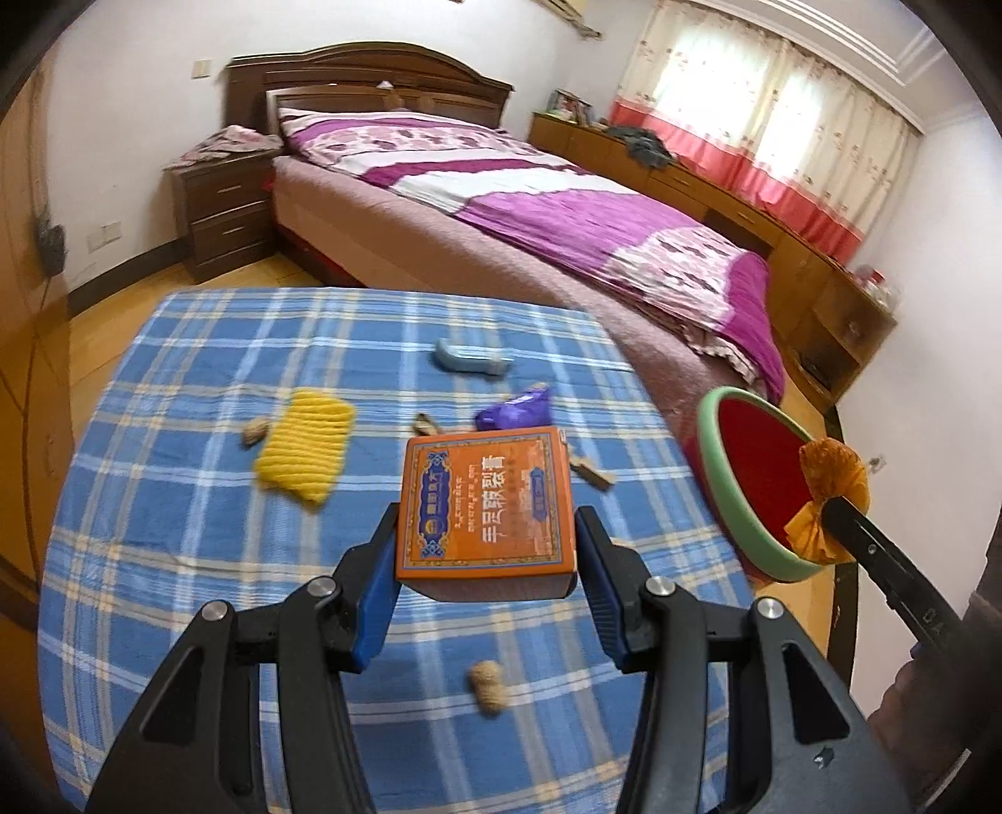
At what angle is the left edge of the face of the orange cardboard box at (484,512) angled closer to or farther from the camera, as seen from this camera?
farther by 8°
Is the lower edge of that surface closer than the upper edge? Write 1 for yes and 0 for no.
1
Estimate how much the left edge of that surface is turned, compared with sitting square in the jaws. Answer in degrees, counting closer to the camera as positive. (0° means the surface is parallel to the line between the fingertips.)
-6
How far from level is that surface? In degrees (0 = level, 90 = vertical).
22°
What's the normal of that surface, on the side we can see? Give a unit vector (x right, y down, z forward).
(-0.09, -0.59, -0.80)
